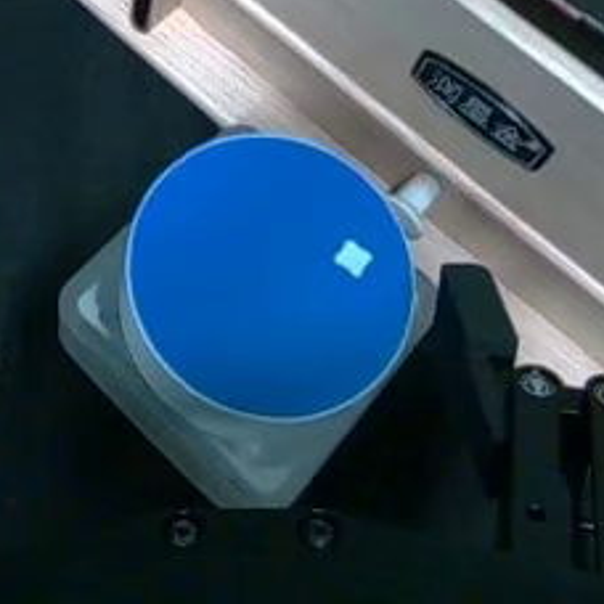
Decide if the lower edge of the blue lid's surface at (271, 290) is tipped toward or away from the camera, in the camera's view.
Toward the camera.
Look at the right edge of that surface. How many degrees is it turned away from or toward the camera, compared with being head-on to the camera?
Away from the camera by 10 degrees.
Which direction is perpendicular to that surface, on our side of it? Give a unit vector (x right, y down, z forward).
[0.18, -0.31, -0.93]
